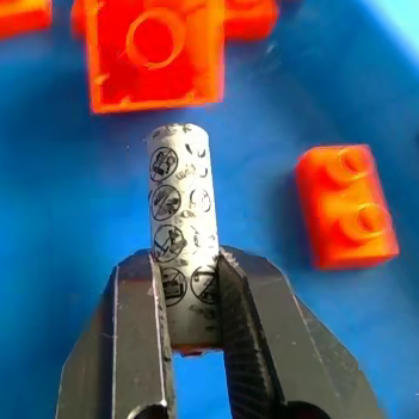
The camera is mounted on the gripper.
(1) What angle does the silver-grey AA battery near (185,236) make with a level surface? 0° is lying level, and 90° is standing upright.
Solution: 3°.
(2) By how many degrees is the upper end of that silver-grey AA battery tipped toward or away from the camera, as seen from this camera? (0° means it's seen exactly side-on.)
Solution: Away from the camera by 23°.
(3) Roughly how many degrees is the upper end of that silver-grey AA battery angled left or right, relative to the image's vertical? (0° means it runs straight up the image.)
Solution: Left by 6°.
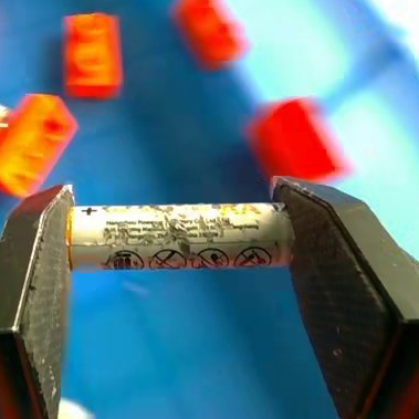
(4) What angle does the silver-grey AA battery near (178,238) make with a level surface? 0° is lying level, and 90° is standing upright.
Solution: 6°.
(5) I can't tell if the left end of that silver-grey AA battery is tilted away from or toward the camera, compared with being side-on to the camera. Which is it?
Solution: Toward the camera.
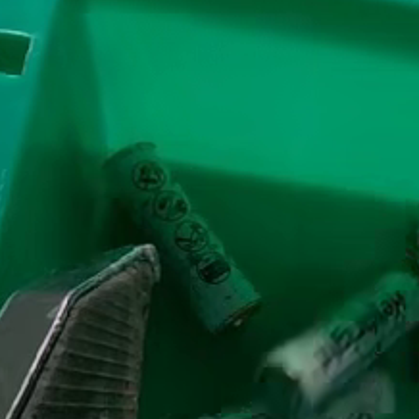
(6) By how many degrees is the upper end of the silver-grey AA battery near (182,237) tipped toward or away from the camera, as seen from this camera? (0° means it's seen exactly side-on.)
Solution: Away from the camera by 13°.
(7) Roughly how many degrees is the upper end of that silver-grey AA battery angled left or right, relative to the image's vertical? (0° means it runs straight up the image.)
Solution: Left by 35°.
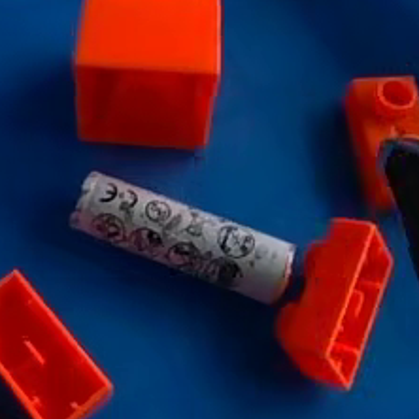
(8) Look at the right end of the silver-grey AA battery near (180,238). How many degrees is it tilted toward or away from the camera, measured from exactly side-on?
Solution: Toward the camera by 3°.
